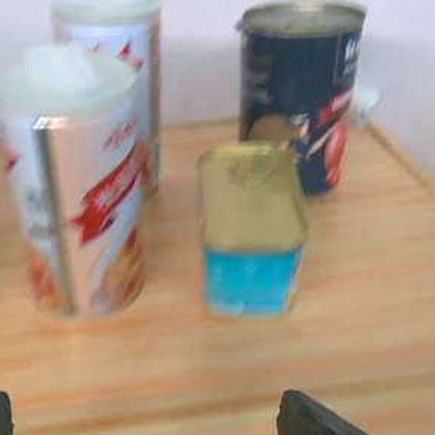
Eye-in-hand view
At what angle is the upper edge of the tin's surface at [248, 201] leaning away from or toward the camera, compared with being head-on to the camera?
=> Away from the camera by 57°.
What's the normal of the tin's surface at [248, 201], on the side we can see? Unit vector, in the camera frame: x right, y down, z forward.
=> x=0.00, y=-0.83, z=-0.56
